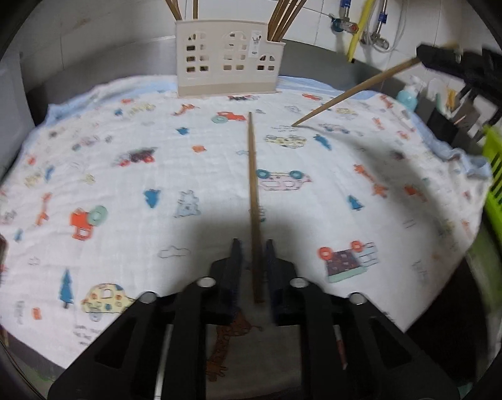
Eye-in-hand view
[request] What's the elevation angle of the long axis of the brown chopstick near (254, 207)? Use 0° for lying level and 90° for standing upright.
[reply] 0°
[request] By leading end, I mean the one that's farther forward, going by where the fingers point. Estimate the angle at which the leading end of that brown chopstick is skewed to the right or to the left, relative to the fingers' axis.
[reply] left by 2°
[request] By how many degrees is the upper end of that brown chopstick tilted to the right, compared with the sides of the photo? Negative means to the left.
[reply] -3
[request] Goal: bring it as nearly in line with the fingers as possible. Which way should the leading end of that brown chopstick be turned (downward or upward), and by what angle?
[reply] turn it down by 34°
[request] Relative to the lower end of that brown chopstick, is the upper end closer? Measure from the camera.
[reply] no
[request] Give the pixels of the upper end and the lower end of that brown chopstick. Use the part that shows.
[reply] (249, 111) and (259, 303)
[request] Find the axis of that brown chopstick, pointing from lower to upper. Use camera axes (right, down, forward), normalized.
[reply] (-0.03, -0.77, 0.64)
